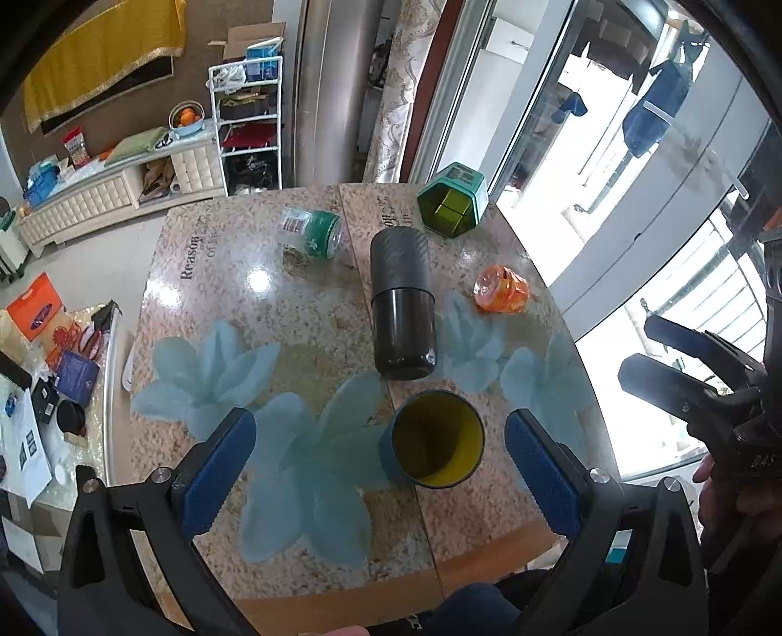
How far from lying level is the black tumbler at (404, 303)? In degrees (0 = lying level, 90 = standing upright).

7°

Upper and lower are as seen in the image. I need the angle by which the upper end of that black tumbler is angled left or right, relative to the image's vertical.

5° left

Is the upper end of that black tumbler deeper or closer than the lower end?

deeper

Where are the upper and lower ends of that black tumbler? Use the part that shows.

(396, 226) and (410, 379)

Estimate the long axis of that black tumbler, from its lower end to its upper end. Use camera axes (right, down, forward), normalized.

x=-0.06, y=-0.92, z=0.39

